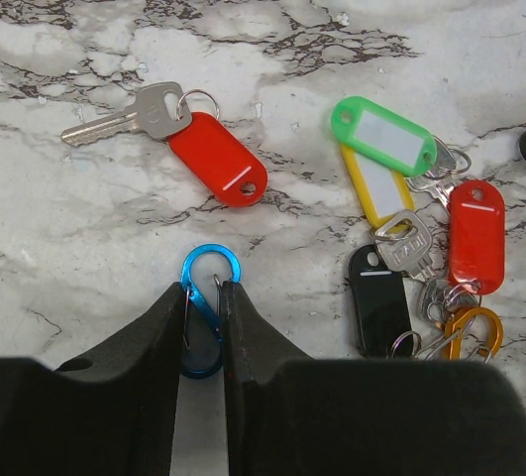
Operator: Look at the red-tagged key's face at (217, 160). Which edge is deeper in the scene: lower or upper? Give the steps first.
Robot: Normal (right, down, forward): (0.01, -0.26, -0.97)
Result: The upper edge
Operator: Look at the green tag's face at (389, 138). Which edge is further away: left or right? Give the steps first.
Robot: Normal (right, down, forward): (0.21, -0.04, -0.98)
Result: The right edge
